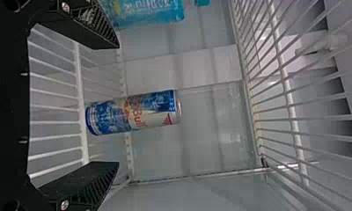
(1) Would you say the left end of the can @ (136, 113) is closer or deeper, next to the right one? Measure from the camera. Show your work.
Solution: Ends: left (85, 120); right (181, 106)
Axis, right to left (right, down, forward): [-0.98, 0.15, 0.11]
Result: Deeper
